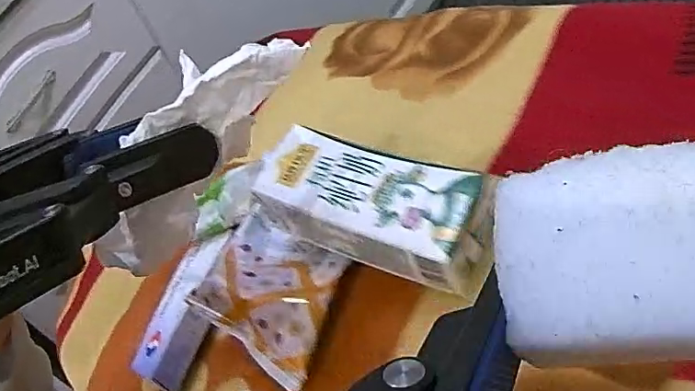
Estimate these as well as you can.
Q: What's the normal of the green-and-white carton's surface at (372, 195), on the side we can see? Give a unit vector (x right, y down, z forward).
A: x=-0.36, y=-0.57, z=-0.74
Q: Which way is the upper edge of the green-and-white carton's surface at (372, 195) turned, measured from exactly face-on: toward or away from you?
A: Away.
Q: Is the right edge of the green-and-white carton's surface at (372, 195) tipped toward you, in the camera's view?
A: Yes.
